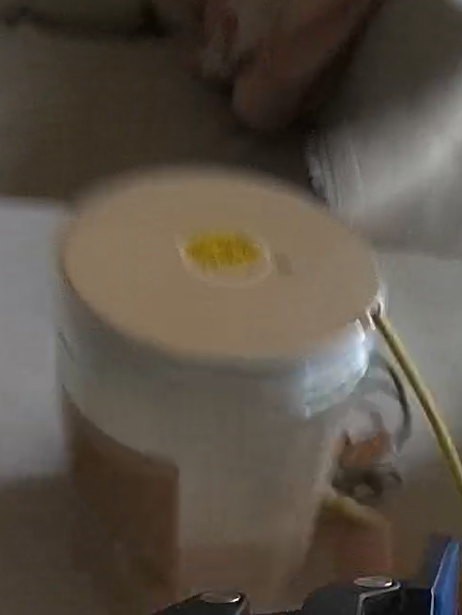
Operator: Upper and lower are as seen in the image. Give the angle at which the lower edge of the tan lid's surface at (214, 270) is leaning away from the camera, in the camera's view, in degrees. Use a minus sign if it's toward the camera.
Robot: -54
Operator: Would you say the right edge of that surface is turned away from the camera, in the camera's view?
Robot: yes
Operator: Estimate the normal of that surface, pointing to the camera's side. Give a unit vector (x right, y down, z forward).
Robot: [0.14, -0.77, -0.62]
